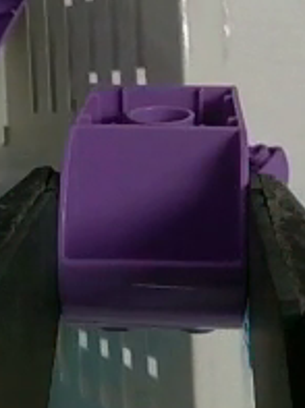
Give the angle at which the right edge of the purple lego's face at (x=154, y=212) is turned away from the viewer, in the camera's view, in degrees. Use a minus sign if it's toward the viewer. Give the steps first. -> Normal (right, down, forward): [-0.02, -0.08, -1.00]
Result: -1
